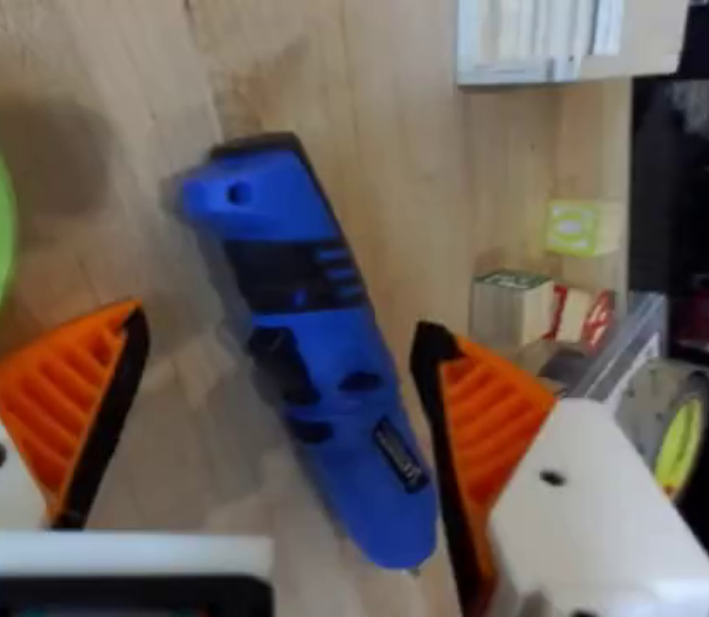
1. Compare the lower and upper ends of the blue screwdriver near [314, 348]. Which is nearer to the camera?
The upper end.
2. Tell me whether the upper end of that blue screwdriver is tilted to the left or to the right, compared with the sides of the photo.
To the left.
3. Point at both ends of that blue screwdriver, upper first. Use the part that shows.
[225, 144] and [410, 569]
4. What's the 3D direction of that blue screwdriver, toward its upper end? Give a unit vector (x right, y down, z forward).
[-0.30, -0.80, -0.51]
